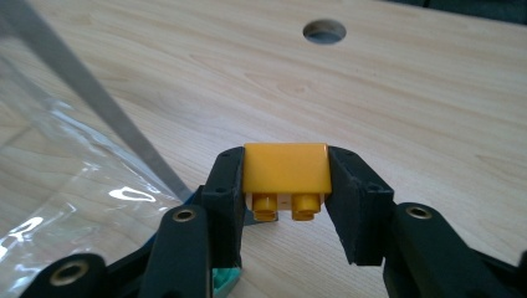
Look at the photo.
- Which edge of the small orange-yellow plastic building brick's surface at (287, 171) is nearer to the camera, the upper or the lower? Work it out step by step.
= Normal (right, down, forward): [-0.02, -0.39, -0.92]
Result: the lower edge
